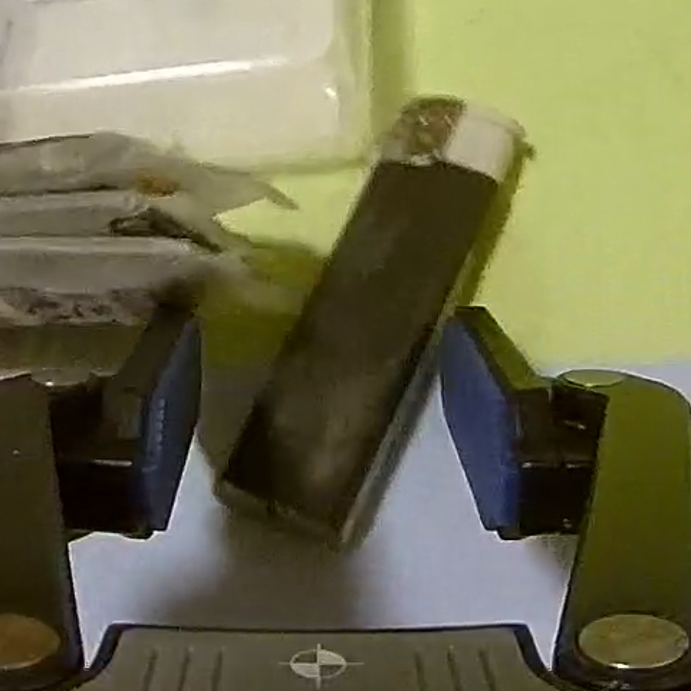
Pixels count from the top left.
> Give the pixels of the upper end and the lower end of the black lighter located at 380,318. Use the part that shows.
473,102 and 283,530
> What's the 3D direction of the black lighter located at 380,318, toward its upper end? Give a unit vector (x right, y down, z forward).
(0.39, -0.87, 0.30)
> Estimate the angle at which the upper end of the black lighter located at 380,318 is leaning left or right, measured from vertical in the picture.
right by 24°
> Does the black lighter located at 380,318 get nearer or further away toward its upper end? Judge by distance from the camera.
further away
